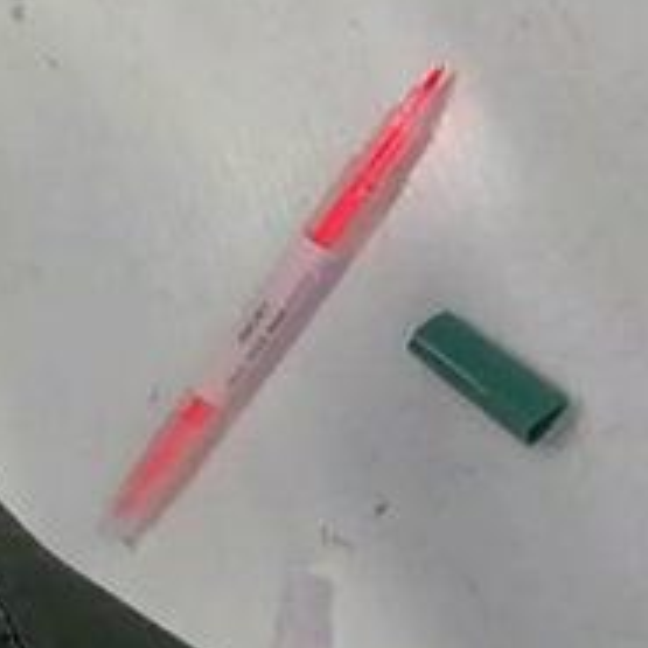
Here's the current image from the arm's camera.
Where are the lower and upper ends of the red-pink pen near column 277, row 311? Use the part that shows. column 117, row 535 and column 448, row 71
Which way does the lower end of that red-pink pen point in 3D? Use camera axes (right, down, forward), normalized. (-0.52, 0.75, 0.41)
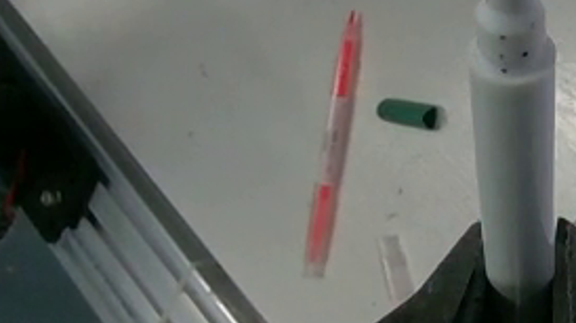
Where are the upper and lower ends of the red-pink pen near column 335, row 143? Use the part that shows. column 357, row 11 and column 313, row 276
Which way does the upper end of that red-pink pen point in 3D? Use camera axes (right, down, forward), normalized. (0.15, -0.97, -0.21)
